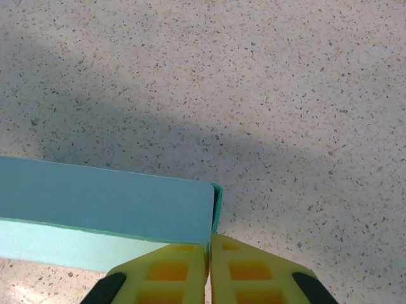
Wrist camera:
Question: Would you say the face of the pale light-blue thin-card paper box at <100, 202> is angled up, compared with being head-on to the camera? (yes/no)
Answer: Yes.

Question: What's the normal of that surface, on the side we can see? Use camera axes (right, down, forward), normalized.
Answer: x=0.06, y=-0.66, z=-0.75

